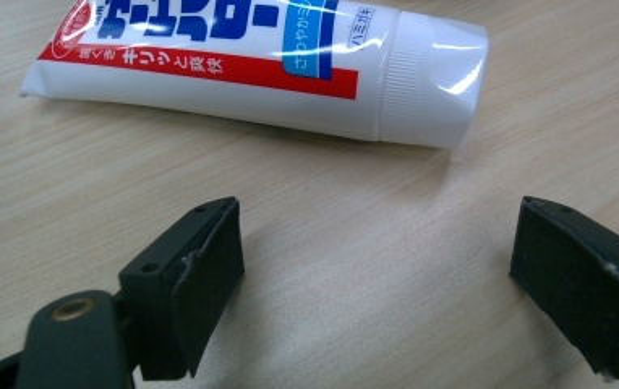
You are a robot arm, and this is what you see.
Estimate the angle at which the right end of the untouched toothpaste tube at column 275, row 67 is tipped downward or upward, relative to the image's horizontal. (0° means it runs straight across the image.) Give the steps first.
Ends: right column 481, row 84; left column 10, row 45
Result: down by 5°

